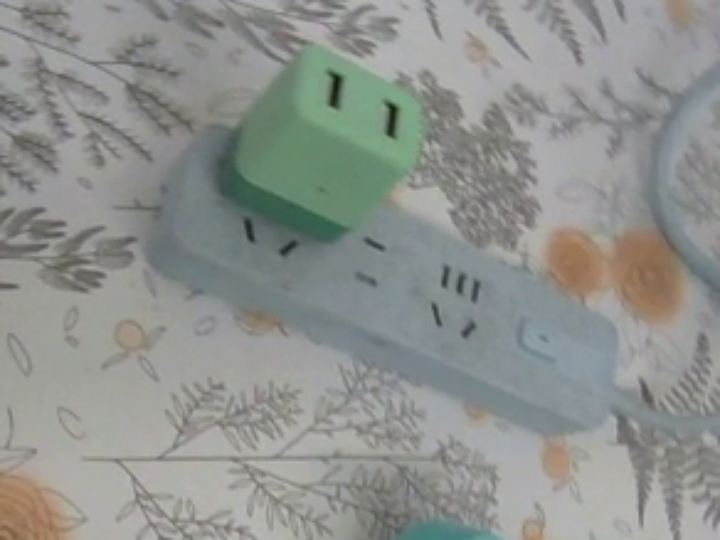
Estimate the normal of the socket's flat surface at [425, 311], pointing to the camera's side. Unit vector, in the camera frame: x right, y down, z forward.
x=0.52, y=-0.30, z=-0.80

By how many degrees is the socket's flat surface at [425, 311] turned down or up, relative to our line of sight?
Up by 18°

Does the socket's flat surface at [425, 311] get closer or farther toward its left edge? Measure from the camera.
Closer

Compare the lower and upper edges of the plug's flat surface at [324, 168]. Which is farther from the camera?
Lower

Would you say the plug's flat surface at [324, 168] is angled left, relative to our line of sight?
Yes

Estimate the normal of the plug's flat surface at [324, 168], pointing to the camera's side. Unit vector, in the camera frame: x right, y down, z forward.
x=-0.09, y=0.81, z=-0.58

